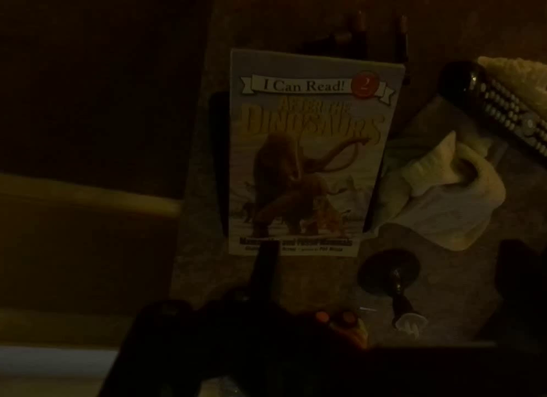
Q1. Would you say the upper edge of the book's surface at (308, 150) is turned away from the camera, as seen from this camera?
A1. no

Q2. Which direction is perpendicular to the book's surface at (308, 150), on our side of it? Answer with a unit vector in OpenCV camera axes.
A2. (0.03, 0.59, -0.81)

